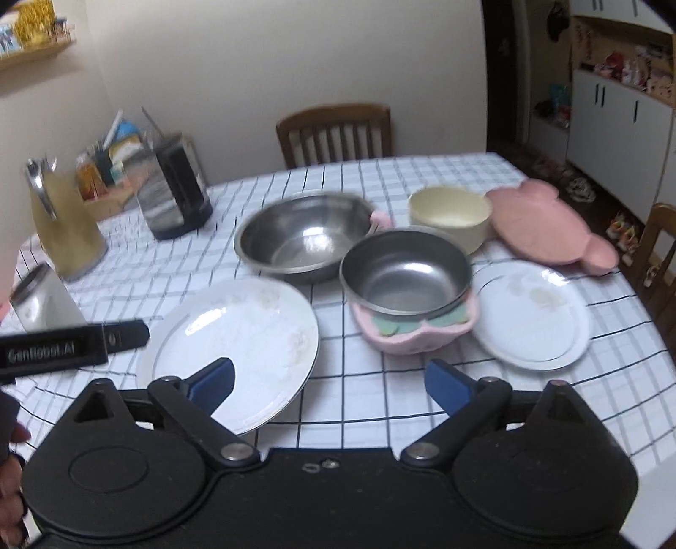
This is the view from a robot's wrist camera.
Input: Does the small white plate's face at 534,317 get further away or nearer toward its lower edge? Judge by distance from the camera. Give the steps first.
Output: Normal (right, down, forward): [-0.15, -0.75, -0.64]
Result: nearer
